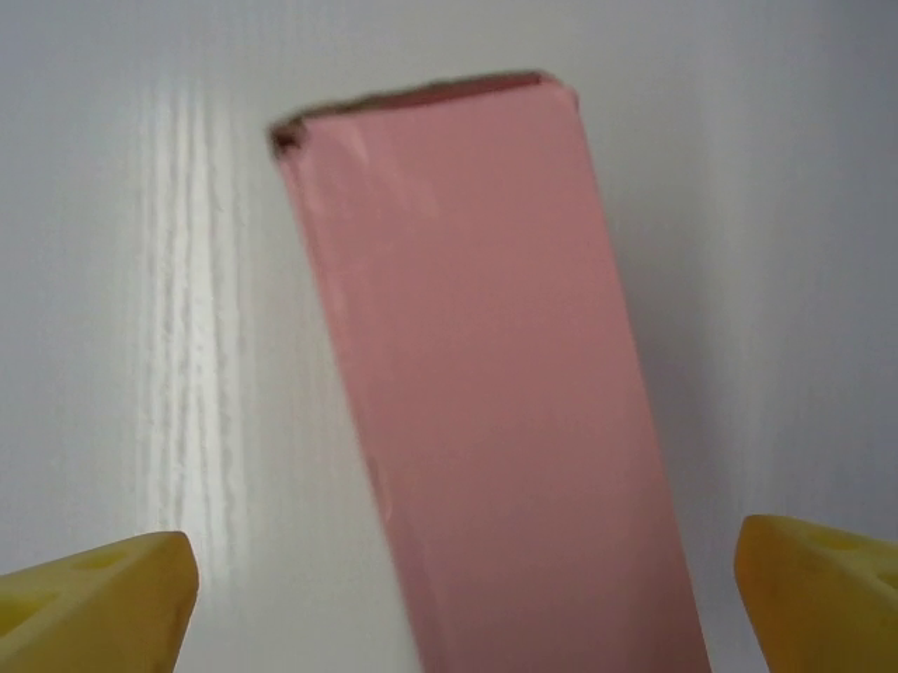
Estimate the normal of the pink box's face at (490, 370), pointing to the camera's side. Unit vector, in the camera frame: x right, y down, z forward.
[0.07, 0.03, -1.00]
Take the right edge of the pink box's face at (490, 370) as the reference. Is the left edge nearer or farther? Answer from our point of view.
Nearer
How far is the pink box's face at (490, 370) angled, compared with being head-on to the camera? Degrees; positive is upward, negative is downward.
-5
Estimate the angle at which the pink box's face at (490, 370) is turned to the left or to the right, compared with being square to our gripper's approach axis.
5° right
